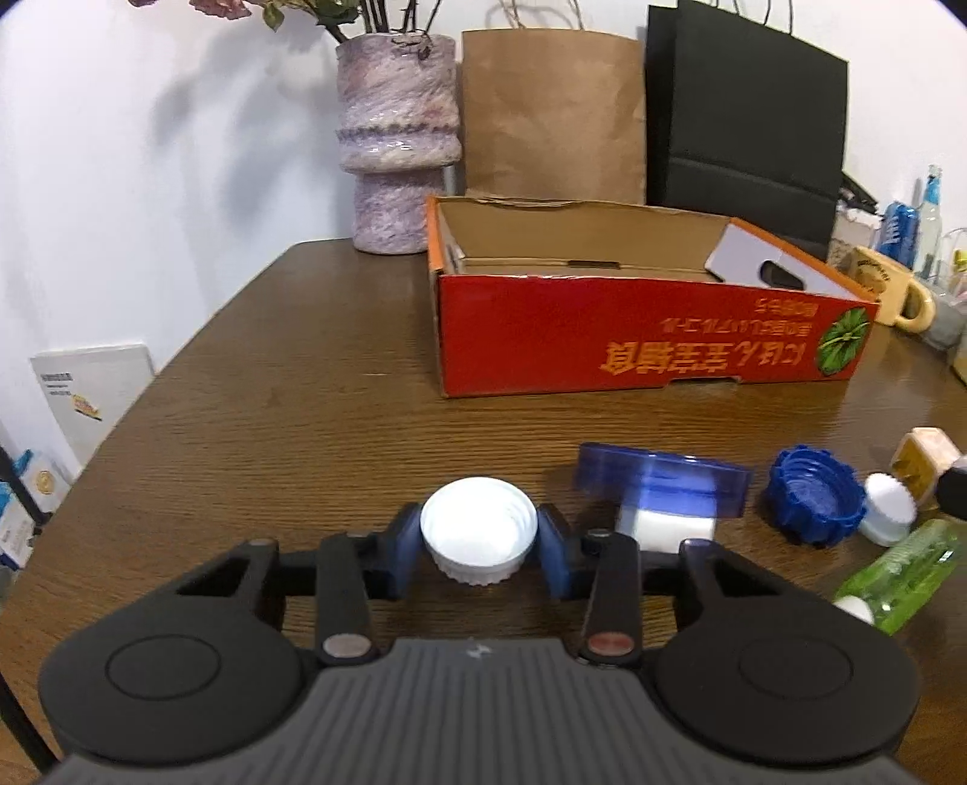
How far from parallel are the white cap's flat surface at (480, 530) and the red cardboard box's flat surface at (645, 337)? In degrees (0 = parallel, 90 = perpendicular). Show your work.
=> Normal (right, down, forward): x=0.02, y=-0.79, z=-0.62
Other normal: x=0.12, y=0.61, z=-0.79
Result: 90 degrees
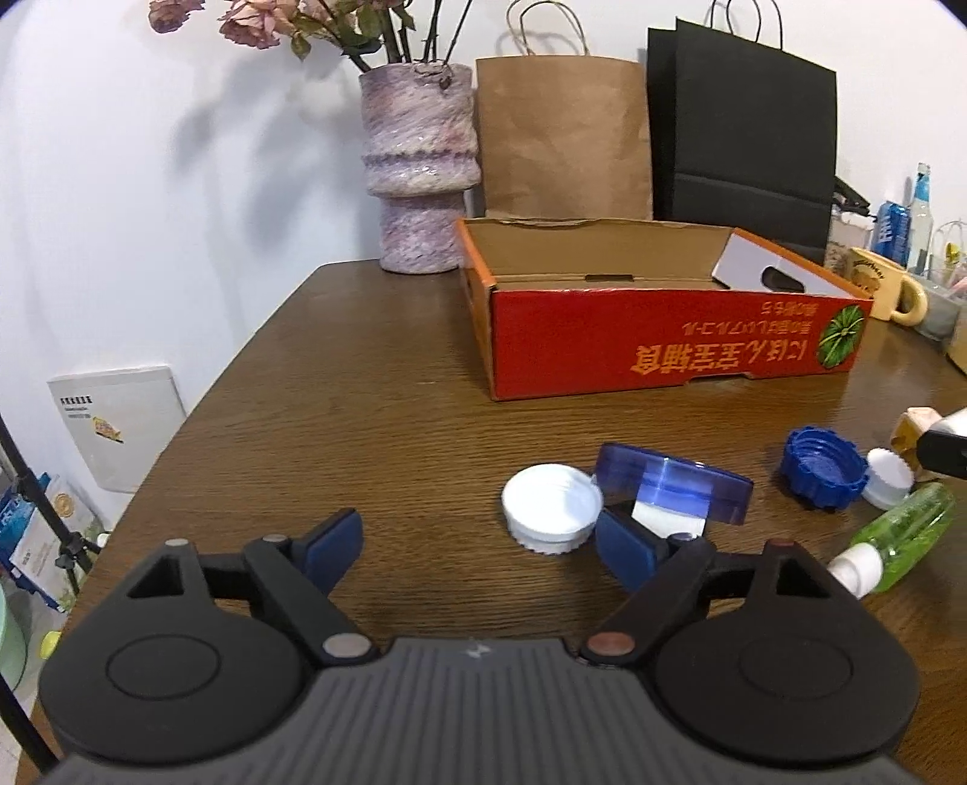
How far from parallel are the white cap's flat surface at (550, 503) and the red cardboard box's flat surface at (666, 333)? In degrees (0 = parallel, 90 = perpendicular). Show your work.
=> Normal (right, down, forward): x=-0.10, y=-0.77, z=-0.63
Other normal: x=0.13, y=0.58, z=-0.81
Result: 87 degrees
